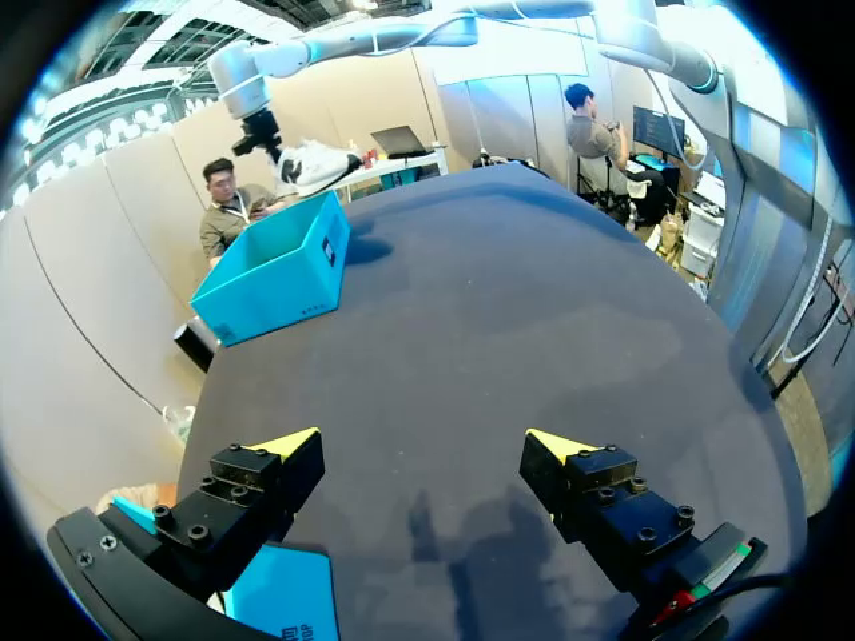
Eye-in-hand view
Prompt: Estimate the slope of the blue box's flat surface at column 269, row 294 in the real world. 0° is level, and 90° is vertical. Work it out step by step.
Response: Normal (right, down, forward): [0.17, 0.68, -0.71]
Up: [-0.22, -0.70, -0.68]
Result: 89 degrees.

